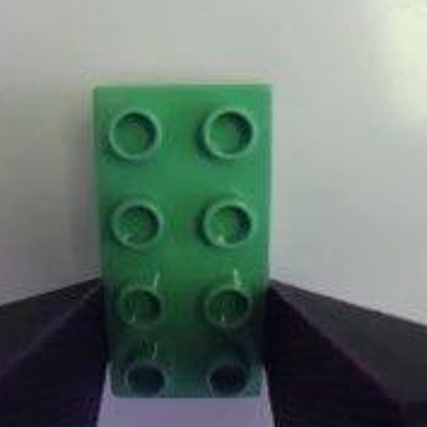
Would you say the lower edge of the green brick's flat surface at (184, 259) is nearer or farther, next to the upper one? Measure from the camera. farther
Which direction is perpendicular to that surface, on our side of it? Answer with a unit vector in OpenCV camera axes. x=0.02, y=0.20, z=-0.98
